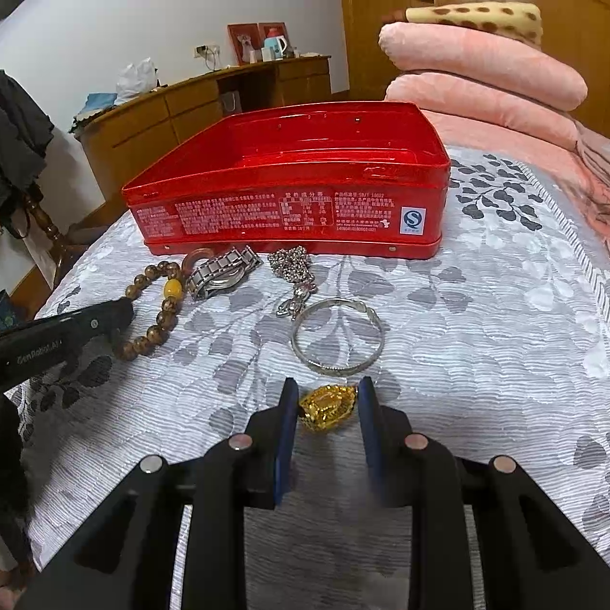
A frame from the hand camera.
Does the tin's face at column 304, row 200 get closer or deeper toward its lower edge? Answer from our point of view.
deeper
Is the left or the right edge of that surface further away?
left
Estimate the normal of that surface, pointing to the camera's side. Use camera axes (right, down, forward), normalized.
[-0.21, 0.74, -0.64]
